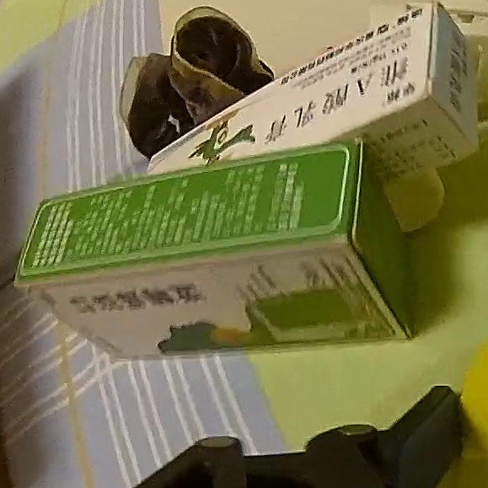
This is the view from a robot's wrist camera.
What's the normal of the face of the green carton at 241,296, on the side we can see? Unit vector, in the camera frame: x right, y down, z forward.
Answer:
[-0.17, 0.84, -0.52]
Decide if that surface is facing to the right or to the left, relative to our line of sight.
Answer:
to the left
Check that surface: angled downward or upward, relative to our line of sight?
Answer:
downward
